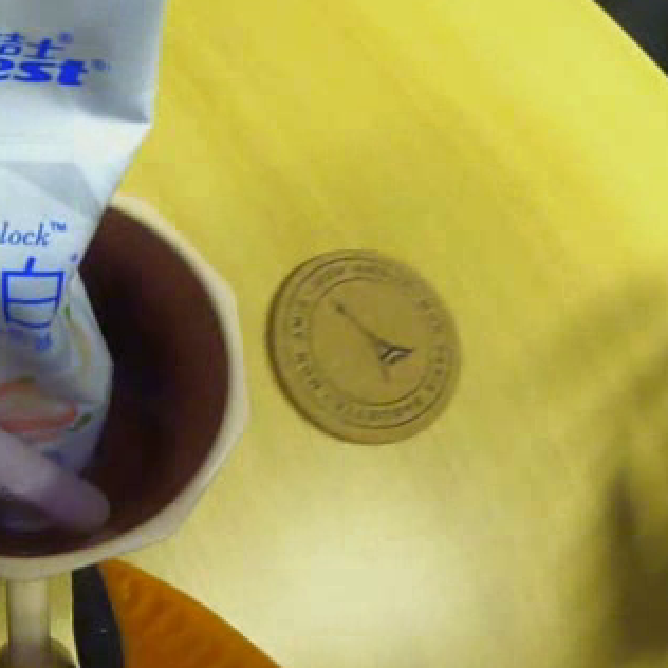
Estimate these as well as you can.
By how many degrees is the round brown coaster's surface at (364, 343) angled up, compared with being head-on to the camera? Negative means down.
19
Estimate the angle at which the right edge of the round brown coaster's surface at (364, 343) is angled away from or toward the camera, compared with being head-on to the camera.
29 deg away.
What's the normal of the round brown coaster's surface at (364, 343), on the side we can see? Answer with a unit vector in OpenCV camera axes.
x=0.43, y=-0.30, z=-0.85
